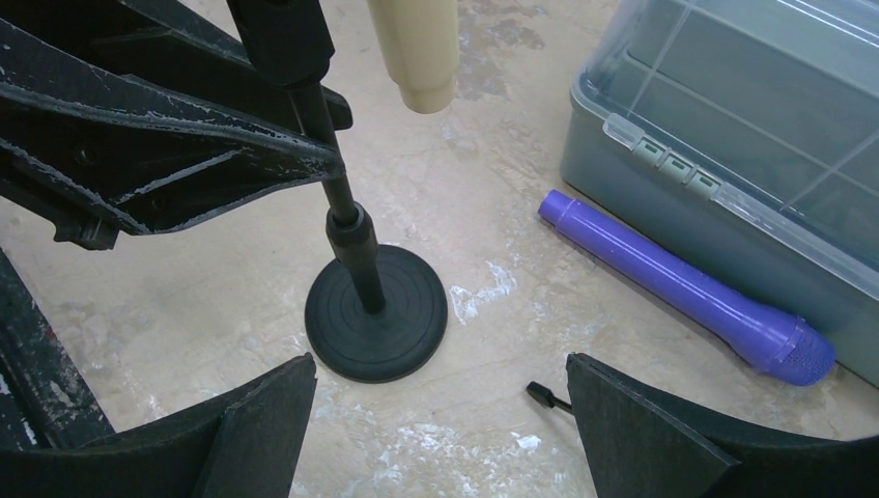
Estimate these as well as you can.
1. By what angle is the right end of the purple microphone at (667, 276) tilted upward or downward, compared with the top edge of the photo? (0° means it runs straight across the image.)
32° down.
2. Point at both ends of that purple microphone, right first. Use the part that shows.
(825, 374) and (544, 199)
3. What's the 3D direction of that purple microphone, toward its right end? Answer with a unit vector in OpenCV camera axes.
(0.76, 0.55, -0.34)
